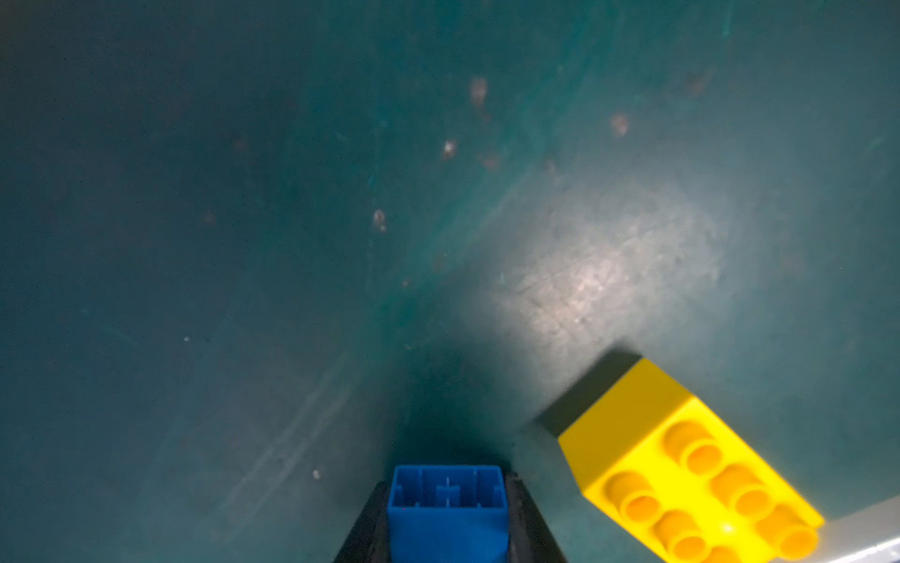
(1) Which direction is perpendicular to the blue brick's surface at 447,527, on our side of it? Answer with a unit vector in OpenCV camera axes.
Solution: (0.02, 0.08, -1.00)
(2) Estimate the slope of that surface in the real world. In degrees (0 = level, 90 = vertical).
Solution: 10 degrees
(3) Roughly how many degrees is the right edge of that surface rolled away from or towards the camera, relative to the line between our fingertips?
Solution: 0 degrees
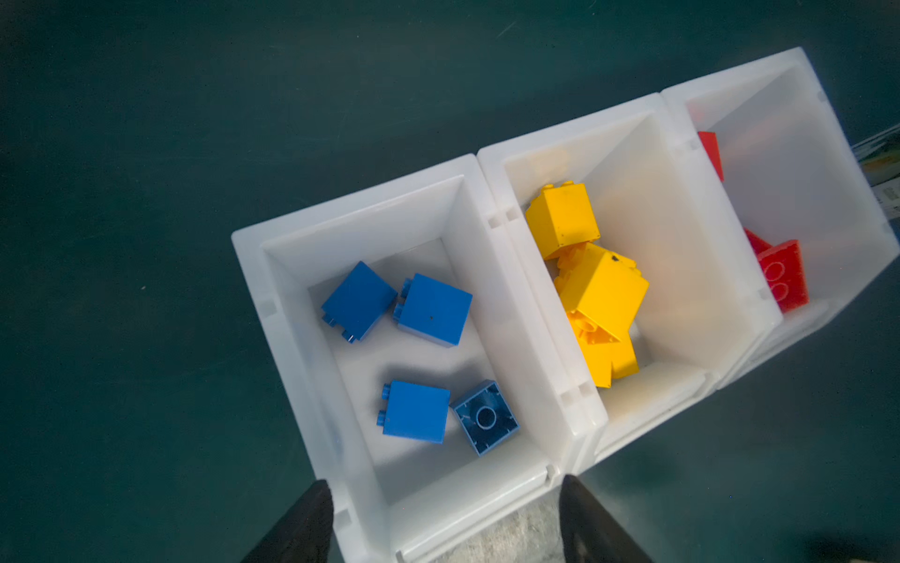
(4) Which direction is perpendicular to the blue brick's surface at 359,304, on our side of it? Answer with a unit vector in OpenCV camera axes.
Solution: (0.15, -0.22, -0.96)
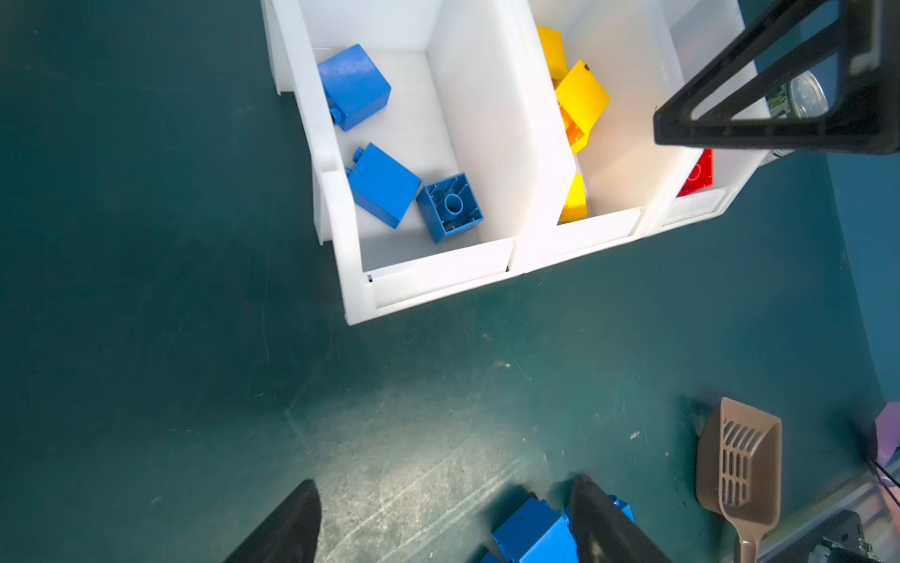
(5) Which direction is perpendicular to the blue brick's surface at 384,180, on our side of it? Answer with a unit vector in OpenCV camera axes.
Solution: (0.35, -0.14, -0.93)
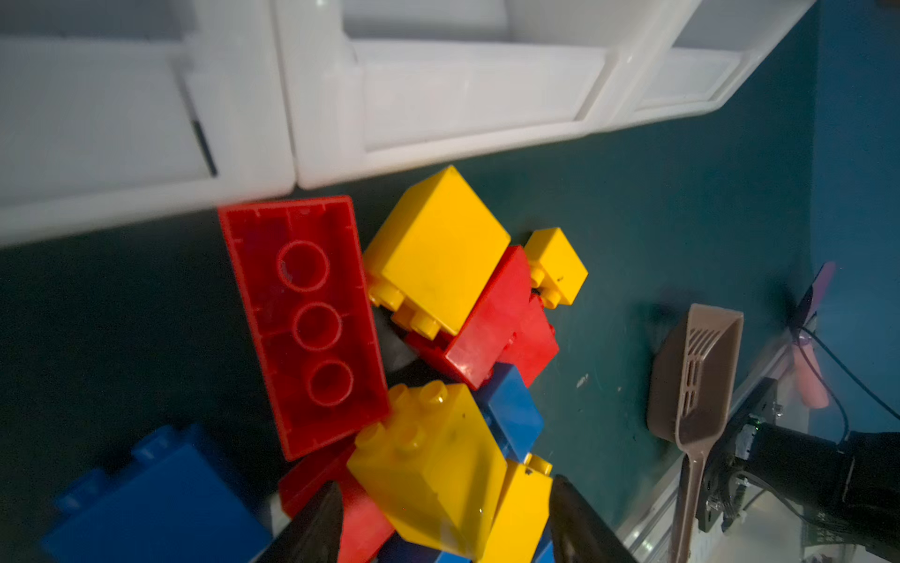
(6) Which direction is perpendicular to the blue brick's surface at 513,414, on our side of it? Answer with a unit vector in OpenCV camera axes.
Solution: (0.59, -0.05, -0.80)
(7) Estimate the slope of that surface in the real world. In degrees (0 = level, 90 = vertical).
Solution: 8 degrees
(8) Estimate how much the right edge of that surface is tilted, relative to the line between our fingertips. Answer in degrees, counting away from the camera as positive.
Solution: 35
